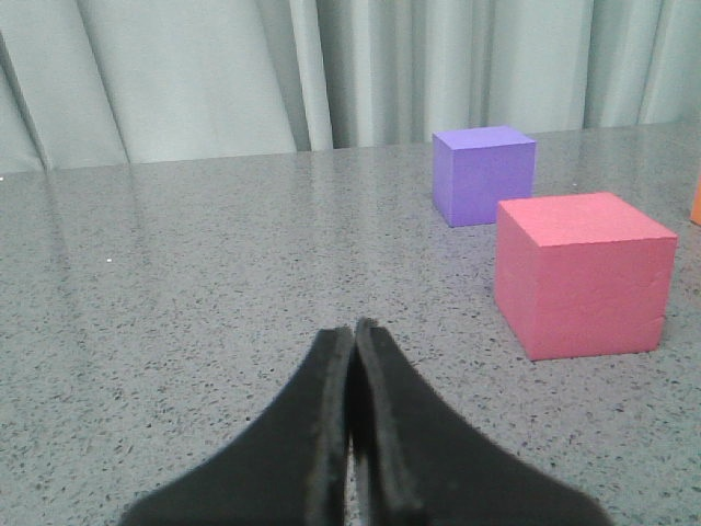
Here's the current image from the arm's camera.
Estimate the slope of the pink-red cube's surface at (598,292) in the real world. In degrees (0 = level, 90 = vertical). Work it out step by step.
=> Normal (right, down, forward): x=0.03, y=0.43, z=-0.90
Up: x=-0.06, y=-0.90, z=-0.44
Result: 89 degrees
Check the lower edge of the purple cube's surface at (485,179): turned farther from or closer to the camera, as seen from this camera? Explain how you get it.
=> Normal (right, down, forward): x=0.08, y=0.44, z=-0.89
Result: farther
